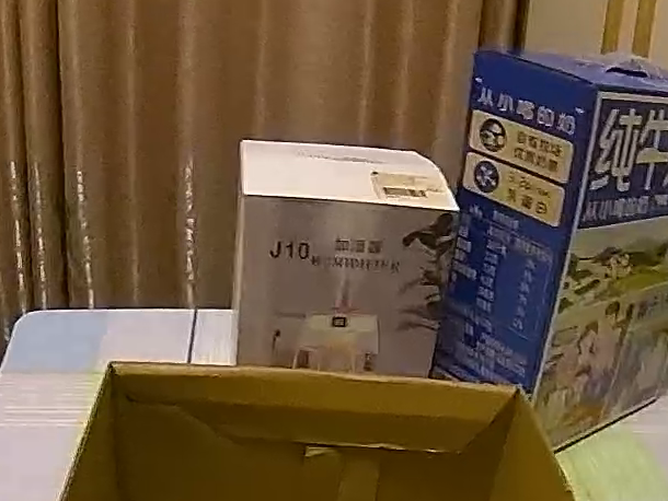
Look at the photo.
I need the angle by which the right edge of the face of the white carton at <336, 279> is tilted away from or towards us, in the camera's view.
7 degrees away
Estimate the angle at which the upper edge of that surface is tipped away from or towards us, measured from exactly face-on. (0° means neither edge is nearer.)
24 degrees towards
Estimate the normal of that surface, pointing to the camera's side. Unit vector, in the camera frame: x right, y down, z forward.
(0.10, 0.37, -0.93)
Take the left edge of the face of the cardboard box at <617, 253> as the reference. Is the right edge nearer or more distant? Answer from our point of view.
more distant
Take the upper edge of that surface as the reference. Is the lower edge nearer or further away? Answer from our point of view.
further away
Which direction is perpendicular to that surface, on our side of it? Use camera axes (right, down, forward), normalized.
(0.64, 0.33, -0.70)
